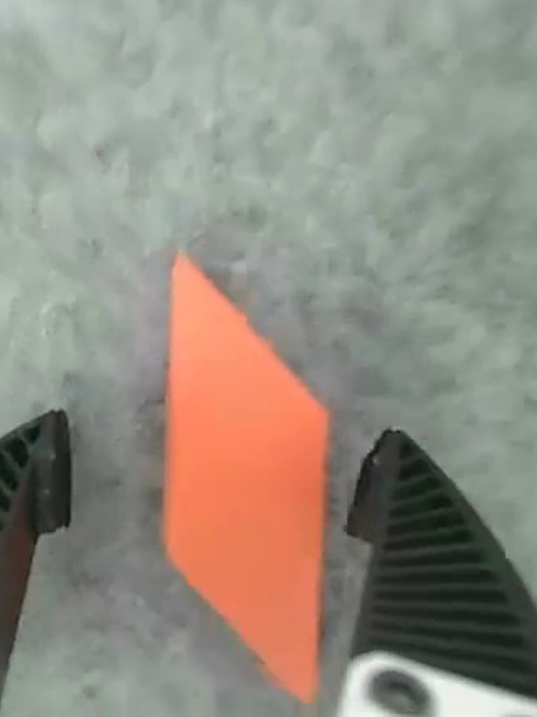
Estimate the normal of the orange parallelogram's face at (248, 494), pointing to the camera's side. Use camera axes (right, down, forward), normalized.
x=0.31, y=0.04, z=-0.95

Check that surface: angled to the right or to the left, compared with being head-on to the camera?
right

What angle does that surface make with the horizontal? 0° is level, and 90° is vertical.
3°

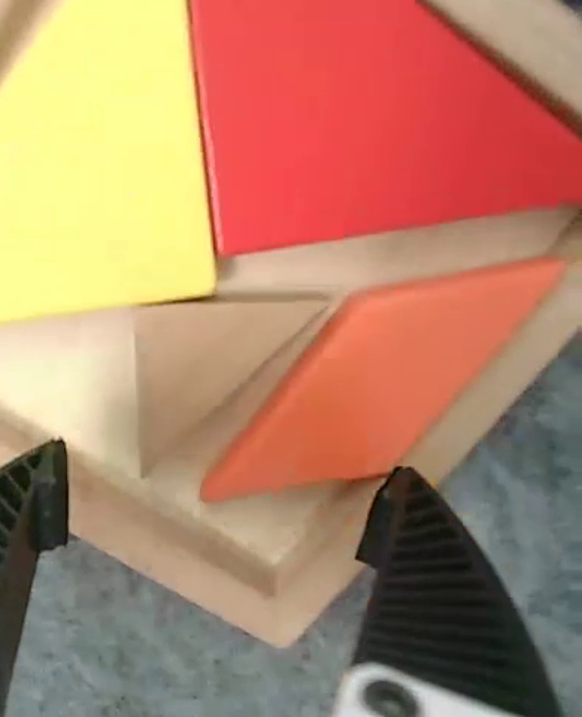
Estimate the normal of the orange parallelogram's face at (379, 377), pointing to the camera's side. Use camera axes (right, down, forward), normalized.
x=0.22, y=0.34, z=-0.91

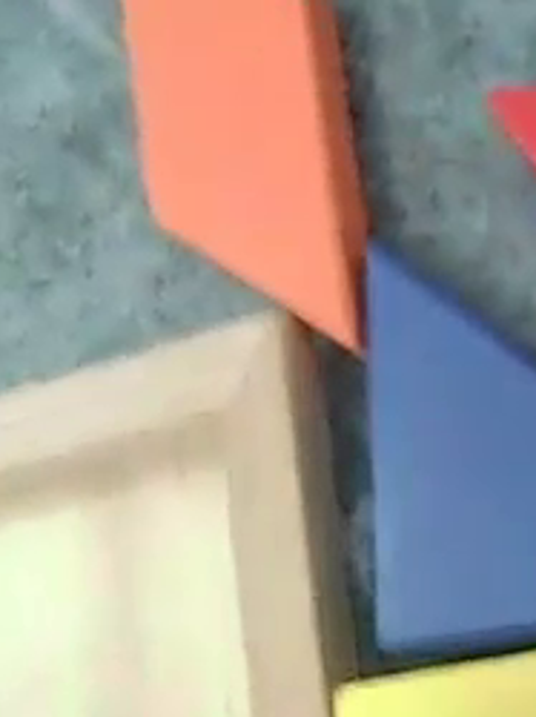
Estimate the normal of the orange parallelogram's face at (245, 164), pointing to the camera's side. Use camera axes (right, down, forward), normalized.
x=-0.56, y=-0.30, z=-0.78

